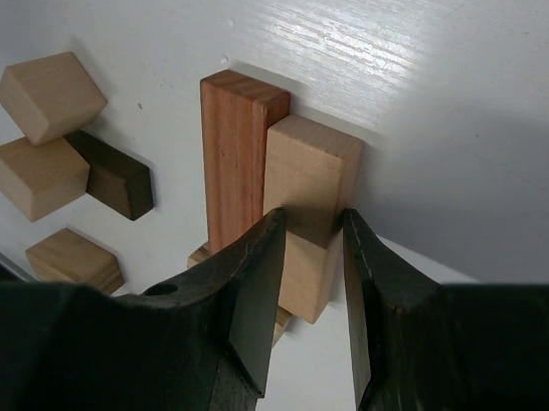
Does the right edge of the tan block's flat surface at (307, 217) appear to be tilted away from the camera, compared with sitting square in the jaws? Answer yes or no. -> No.
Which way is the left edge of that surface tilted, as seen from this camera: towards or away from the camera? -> Away from the camera.
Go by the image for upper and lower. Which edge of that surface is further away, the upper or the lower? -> The lower edge.
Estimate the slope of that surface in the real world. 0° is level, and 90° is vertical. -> 2 deg.
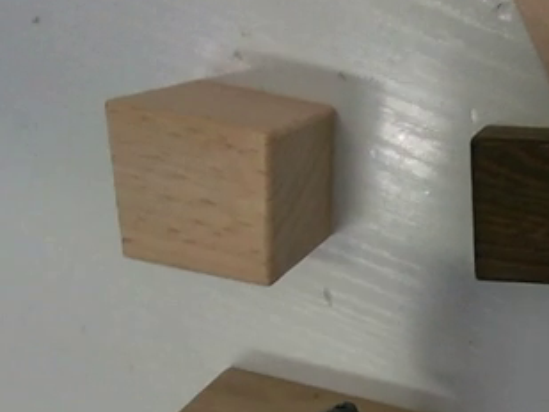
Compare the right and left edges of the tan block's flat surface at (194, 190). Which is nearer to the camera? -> The right edge.
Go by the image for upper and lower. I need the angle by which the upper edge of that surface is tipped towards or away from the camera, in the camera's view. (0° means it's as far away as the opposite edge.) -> 18 deg towards the camera.
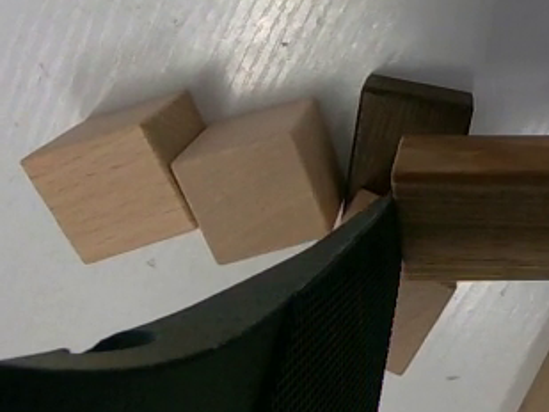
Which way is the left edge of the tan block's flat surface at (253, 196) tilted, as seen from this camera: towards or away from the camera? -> Away from the camera.
